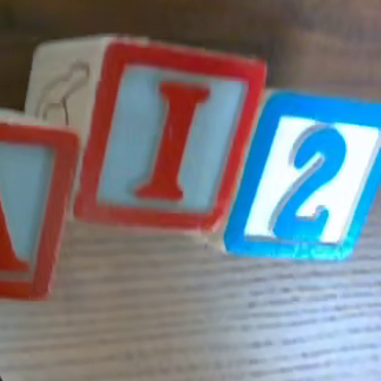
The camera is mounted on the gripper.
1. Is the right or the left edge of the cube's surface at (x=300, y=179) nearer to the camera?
Left
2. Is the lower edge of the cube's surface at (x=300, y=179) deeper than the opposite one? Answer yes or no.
Yes
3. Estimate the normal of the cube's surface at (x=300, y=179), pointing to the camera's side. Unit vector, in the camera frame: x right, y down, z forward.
x=0.60, y=0.25, z=-0.76
